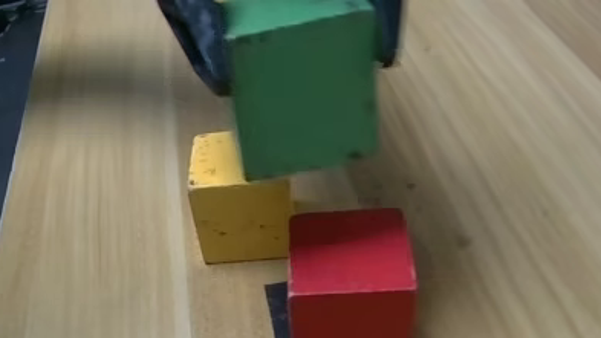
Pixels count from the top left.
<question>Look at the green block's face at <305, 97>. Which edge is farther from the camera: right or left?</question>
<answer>The right edge</answer>
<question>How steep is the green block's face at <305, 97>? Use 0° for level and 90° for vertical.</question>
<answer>84 degrees</answer>
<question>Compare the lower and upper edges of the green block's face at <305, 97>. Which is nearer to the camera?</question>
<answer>The upper edge</answer>
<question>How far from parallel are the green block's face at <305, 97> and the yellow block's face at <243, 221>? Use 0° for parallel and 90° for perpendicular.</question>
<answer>8 degrees</answer>
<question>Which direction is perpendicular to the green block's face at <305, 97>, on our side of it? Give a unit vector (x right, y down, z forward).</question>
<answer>x=0.19, y=0.46, z=-0.87</answer>
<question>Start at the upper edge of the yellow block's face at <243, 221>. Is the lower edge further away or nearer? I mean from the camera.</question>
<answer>Further away</answer>
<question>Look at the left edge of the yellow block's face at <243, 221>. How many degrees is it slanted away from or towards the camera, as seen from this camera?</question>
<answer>0 degrees</answer>
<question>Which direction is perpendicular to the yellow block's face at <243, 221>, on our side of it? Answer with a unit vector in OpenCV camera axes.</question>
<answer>x=0.07, y=0.53, z=-0.84</answer>
